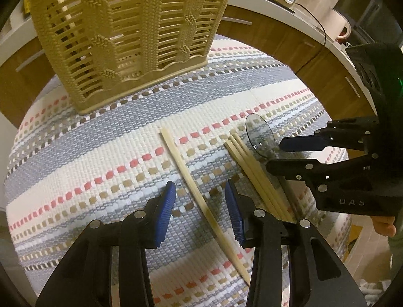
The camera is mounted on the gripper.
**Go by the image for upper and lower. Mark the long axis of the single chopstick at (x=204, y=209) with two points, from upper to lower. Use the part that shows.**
(x=162, y=127) and (x=251, y=285)

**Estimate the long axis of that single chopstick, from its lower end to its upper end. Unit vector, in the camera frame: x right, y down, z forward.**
(-0.47, -0.86, 0.18)

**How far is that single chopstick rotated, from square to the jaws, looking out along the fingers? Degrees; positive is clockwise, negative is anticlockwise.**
-32

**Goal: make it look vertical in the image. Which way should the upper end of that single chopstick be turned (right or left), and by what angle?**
Turn it 29° right

